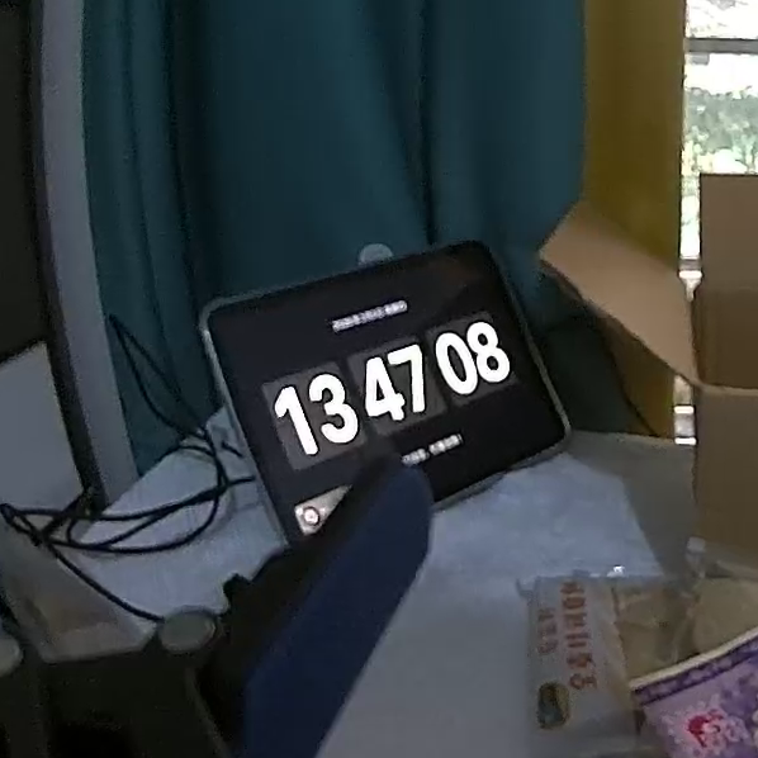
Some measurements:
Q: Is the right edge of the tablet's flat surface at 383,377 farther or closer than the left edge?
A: farther
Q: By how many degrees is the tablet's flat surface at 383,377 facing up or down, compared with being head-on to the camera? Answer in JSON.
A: {"direction": "up", "degrees": 14}
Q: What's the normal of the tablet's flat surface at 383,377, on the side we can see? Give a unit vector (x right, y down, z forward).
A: (0.33, -0.22, -0.92)
